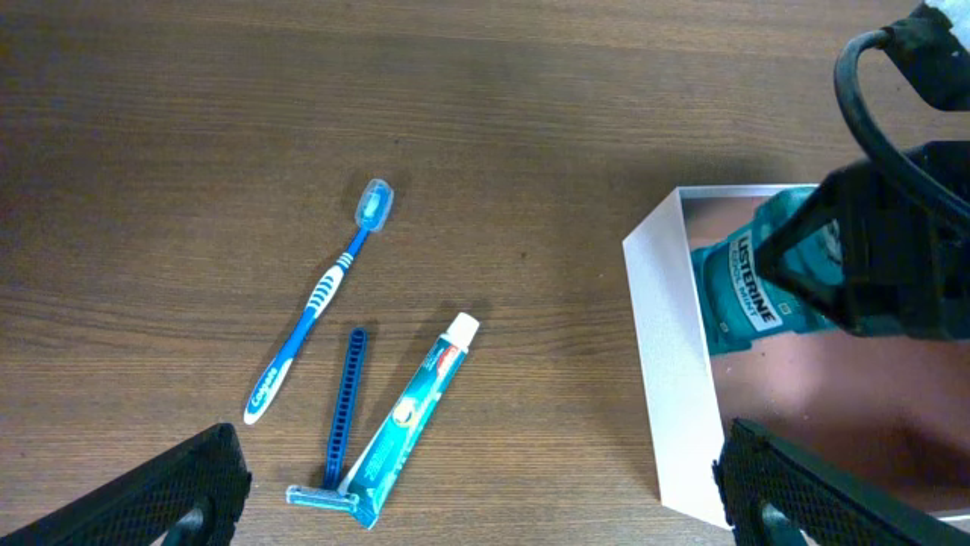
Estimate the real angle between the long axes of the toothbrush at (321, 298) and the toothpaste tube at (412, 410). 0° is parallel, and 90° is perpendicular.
6 degrees
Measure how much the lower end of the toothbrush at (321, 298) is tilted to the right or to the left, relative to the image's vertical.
32 degrees to the left
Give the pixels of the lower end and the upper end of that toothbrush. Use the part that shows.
(244, 423) and (391, 185)
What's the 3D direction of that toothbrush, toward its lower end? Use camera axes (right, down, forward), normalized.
x=-0.44, y=0.85, z=-0.30
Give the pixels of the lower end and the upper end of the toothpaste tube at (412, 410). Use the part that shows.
(348, 517) and (468, 315)
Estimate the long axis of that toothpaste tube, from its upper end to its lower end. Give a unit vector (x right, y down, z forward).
x=-0.50, y=0.84, z=-0.22
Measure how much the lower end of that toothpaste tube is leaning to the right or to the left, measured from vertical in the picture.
31 degrees to the left
